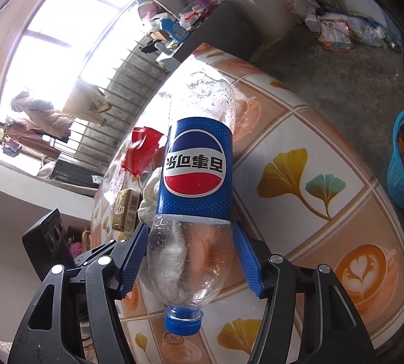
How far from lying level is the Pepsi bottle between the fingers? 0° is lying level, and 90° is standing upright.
1°
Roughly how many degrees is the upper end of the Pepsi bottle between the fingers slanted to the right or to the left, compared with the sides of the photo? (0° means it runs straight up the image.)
5° to the right
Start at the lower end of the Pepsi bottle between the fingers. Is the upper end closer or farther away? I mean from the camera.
Farther away
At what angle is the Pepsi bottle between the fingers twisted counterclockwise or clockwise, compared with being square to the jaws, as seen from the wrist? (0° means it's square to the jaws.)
6° clockwise
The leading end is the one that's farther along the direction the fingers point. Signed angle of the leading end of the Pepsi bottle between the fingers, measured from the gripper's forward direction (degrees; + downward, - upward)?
-58
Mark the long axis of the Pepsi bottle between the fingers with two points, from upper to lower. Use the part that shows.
(205, 72) and (181, 335)
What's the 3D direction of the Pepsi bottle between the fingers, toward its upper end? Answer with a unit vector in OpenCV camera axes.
(0.08, -0.95, 0.30)
